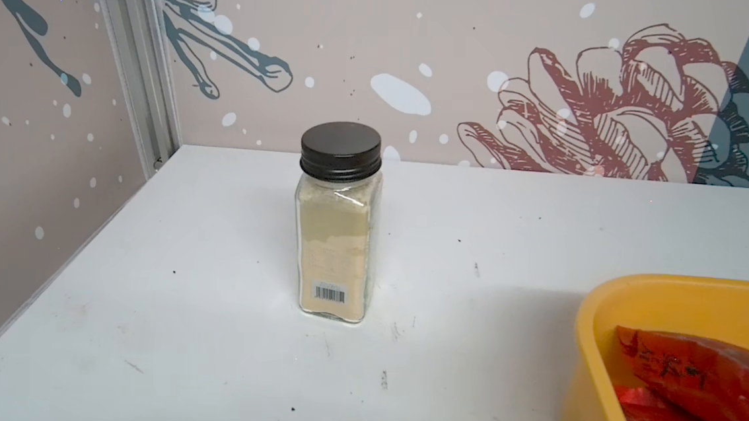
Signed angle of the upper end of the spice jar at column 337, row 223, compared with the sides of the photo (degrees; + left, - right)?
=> -2
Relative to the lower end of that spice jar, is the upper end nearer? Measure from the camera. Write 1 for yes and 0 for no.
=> 1
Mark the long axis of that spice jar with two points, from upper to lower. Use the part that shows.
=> column 341, row 121 and column 333, row 321
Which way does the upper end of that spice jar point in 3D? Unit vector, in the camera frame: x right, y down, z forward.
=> (0.08, -0.87, -0.49)
